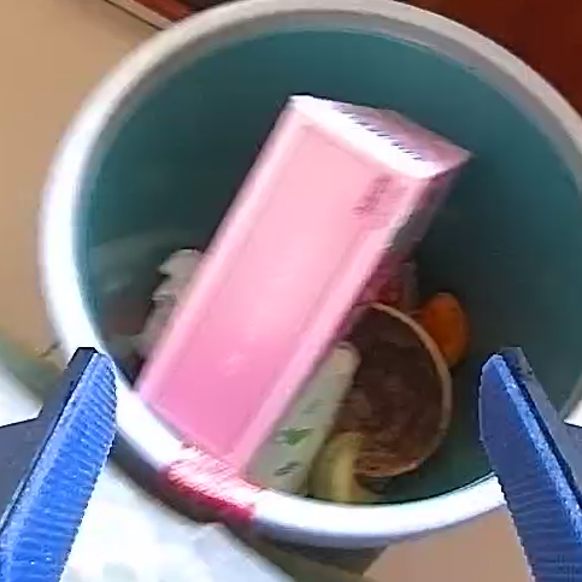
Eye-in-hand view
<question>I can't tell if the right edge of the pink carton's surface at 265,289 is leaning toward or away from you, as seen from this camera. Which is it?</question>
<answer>Toward me.</answer>
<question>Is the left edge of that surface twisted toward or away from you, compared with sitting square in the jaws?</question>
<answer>Away from me.</answer>
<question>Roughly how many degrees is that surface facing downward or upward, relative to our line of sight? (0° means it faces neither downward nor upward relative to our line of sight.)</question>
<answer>Downward by 15 deg.</answer>
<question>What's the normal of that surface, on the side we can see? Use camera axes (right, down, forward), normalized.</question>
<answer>[-0.25, 0.25, -0.94]</answer>
